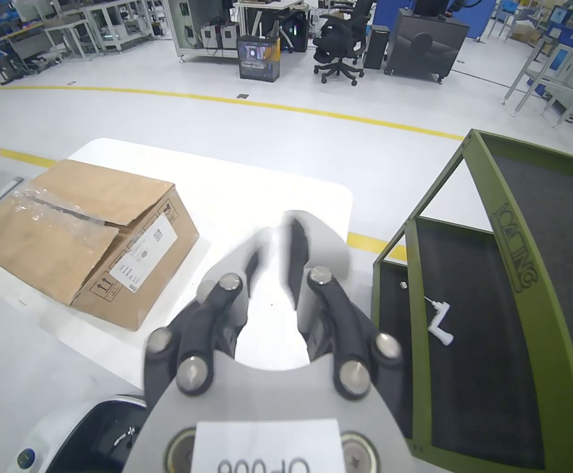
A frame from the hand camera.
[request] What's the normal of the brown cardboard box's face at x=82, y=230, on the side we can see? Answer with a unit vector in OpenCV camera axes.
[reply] x=0.00, y=-0.54, z=-0.84
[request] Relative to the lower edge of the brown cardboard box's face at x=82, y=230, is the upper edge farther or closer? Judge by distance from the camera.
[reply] Farther
